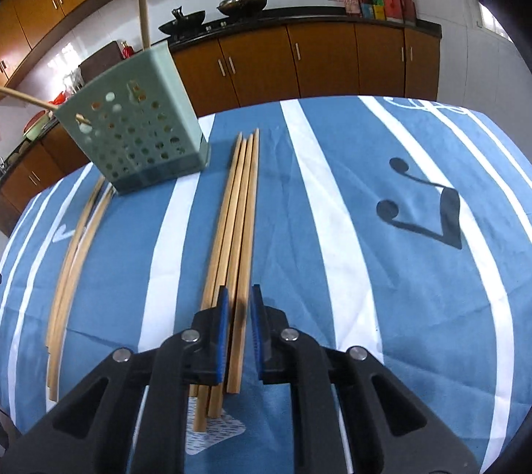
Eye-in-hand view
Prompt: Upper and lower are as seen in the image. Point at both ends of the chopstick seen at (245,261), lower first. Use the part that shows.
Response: (232,393) and (257,129)

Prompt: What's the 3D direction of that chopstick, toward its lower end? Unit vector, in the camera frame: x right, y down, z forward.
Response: (-0.03, 0.82, -0.57)

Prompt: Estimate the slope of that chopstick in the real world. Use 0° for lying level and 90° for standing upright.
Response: 0°.

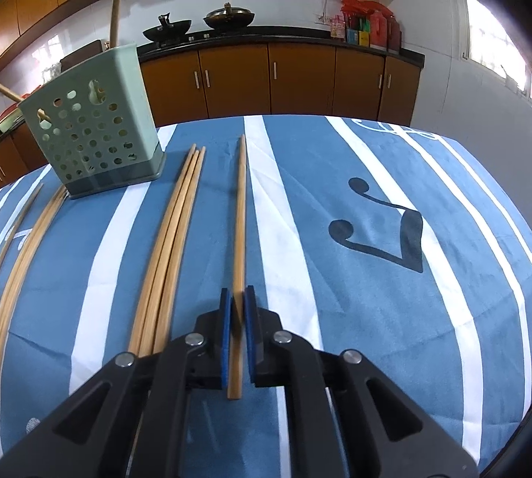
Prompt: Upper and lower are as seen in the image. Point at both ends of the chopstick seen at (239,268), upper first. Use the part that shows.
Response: (242,135) and (235,399)

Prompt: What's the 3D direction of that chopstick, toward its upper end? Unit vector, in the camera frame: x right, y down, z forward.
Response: (-0.05, -0.77, 0.63)

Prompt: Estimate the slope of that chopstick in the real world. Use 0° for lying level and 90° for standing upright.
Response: 0°.

